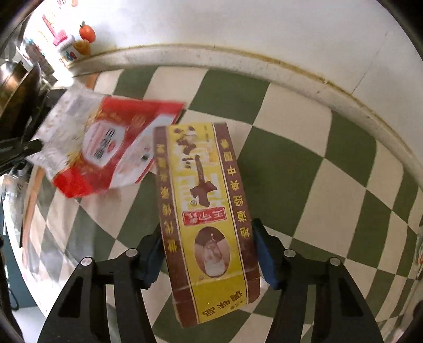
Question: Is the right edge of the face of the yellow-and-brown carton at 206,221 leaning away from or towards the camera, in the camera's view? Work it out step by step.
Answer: Normal (right, down, forward): [0.18, -0.36, -0.92]
Result: Away from the camera

